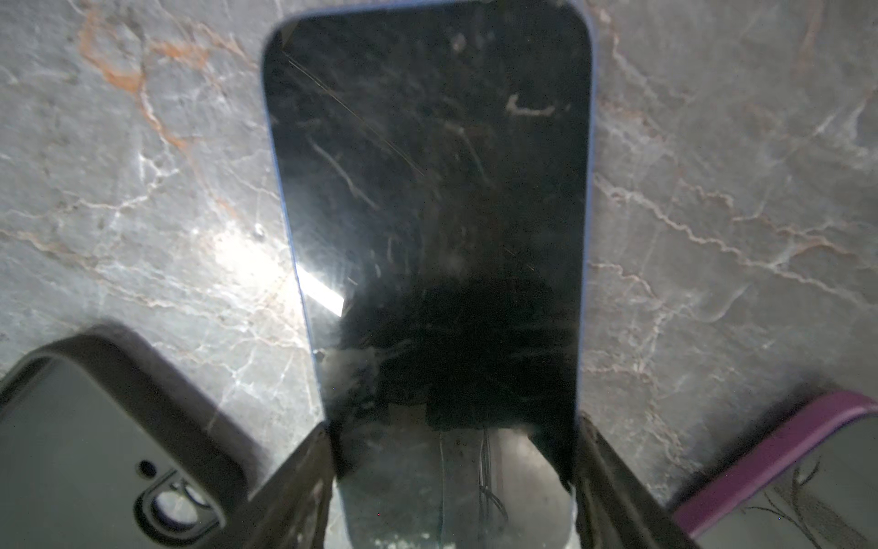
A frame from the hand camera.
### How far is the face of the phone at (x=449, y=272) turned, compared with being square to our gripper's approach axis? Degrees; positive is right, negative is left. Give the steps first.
Normal (right, down, forward): x=-0.04, y=0.25, z=-0.97
Fingers: x=0.02, y=-0.48, z=0.88
Result: -1

